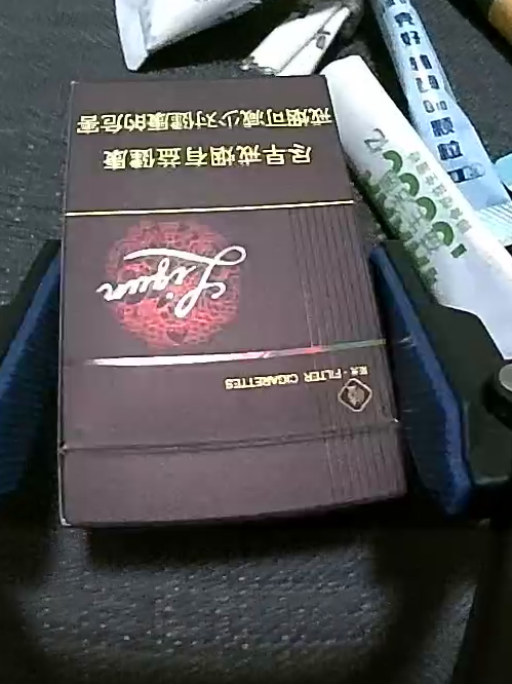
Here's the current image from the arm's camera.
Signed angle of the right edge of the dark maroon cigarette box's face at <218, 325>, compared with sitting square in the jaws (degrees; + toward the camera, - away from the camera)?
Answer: -3
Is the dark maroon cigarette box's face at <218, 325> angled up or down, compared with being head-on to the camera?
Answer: Up
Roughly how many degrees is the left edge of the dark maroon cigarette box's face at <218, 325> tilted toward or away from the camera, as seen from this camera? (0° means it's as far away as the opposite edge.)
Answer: Toward by 4 deg
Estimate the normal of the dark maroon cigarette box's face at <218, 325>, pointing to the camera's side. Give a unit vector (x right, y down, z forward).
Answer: [0.11, -0.32, -0.94]
